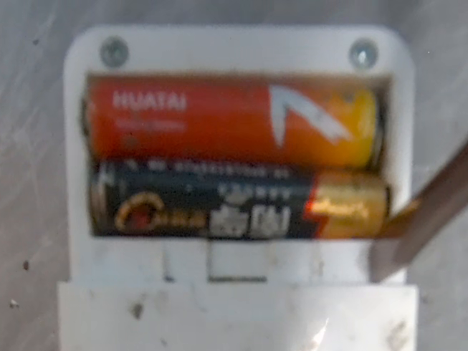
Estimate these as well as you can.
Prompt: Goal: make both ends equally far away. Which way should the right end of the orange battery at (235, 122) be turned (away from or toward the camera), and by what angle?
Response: turn it 2 deg away from the camera

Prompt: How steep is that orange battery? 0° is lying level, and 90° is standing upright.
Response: 26 deg

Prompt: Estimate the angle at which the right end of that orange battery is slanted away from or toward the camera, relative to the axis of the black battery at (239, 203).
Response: 0 deg

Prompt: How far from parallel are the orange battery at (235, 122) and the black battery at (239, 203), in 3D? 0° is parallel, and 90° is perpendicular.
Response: 2 deg

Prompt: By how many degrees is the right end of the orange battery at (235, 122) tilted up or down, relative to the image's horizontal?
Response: 5 deg down

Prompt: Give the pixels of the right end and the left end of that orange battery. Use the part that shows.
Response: (382, 134) and (84, 109)

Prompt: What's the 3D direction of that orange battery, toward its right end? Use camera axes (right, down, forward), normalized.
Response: x=1.00, y=0.07, z=-0.02

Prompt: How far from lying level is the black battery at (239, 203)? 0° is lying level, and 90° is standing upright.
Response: 26 deg

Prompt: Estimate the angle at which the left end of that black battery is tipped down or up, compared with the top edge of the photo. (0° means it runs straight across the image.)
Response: 3 deg up

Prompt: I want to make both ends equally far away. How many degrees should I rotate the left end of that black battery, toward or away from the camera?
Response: turn it 1 deg toward the camera

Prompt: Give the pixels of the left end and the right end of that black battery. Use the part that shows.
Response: (90, 196) and (388, 210)

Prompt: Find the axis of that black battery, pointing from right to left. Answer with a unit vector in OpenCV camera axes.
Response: x=-1.00, y=-0.04, z=0.02

